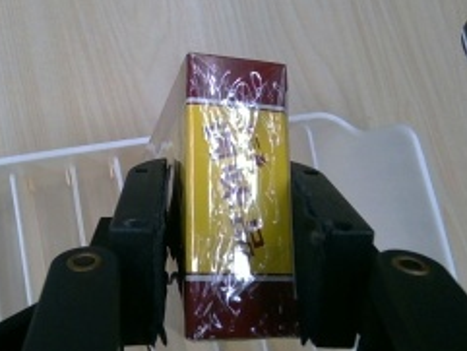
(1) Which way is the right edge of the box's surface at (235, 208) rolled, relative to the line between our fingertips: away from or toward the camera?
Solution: Away
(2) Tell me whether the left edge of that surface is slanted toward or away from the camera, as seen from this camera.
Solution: Toward
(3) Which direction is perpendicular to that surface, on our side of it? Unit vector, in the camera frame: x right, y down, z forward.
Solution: (0.29, -0.16, -0.94)
